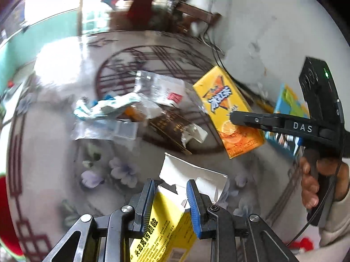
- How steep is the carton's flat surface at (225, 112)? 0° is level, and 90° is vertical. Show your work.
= Normal (right, down, forward): [-0.66, 0.08, -0.74]
Up: [0.31, -0.52, -0.79]
Result: 70 deg
